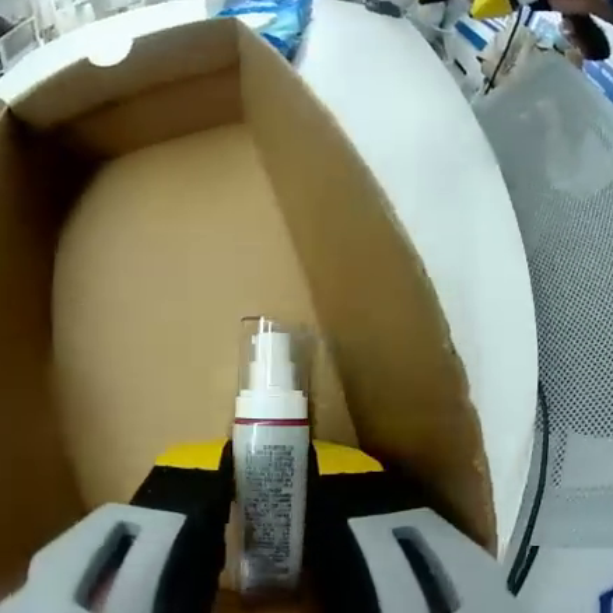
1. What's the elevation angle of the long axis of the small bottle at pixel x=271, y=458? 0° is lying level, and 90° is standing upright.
11°.
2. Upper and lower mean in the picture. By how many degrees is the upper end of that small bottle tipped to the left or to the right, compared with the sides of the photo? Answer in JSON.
{"direction": "right", "degrees": 1}
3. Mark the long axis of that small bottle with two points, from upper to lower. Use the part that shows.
x=272, y=317 and x=269, y=594
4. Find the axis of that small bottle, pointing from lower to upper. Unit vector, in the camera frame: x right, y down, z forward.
[-0.05, -0.88, 0.48]
